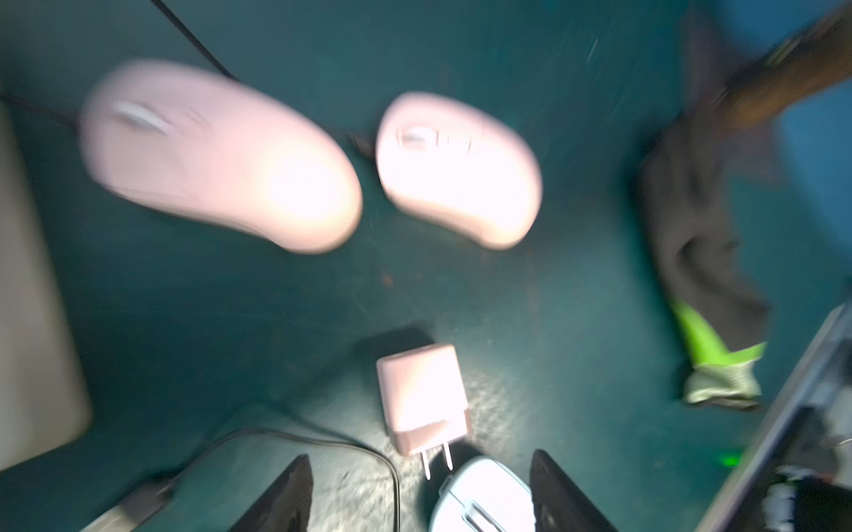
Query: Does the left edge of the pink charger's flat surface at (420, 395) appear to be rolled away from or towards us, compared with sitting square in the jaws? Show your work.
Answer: Normal (right, down, forward): (0.24, -0.16, -0.96)
Line between the fingertips: (1.00, 0.00, 0.02)
Result: towards us
